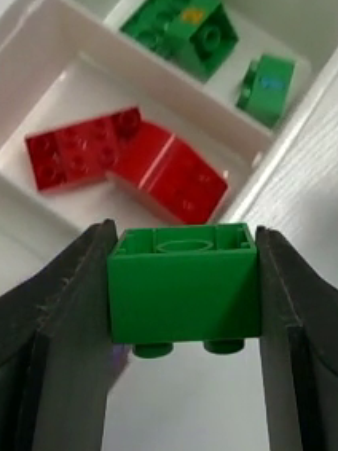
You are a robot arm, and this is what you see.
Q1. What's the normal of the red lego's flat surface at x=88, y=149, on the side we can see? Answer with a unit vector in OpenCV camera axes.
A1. x=-0.02, y=-0.07, z=-1.00

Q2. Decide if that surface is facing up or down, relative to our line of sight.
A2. Up.

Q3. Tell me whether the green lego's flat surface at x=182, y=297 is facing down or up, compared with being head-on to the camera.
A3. Down.

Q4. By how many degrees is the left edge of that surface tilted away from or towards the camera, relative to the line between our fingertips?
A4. Towards by 1 degree.

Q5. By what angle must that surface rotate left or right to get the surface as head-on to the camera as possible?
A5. Turn it right by 2 degrees.

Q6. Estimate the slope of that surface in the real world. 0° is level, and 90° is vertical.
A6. 20 degrees.

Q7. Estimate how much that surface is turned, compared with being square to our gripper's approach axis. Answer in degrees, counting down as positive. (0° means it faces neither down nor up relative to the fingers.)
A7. -44

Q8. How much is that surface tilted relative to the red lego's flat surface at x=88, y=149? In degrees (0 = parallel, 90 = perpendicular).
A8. 16 degrees.

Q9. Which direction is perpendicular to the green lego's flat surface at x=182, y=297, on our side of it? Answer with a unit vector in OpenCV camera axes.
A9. x=-0.05, y=0.20, z=-0.98

